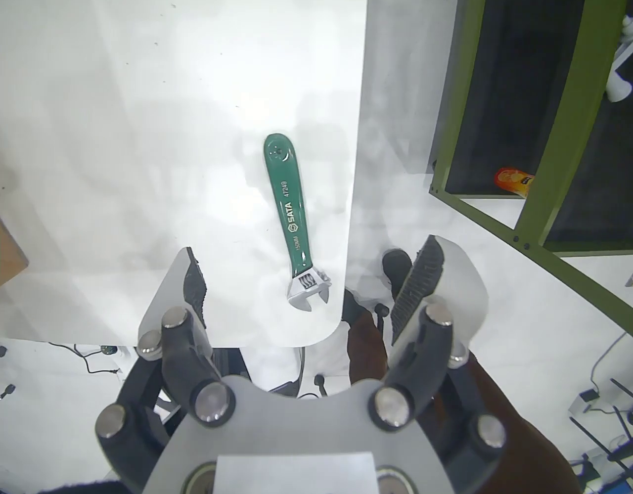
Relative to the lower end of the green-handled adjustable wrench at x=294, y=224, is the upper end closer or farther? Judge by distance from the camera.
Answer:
Closer
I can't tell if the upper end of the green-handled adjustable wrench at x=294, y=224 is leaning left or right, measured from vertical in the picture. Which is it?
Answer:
Left
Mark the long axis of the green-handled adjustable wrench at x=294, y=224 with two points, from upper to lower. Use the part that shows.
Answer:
x=275, y=133 and x=312, y=310
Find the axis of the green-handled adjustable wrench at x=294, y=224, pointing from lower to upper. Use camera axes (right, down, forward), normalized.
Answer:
x=-0.14, y=-0.84, z=-0.52
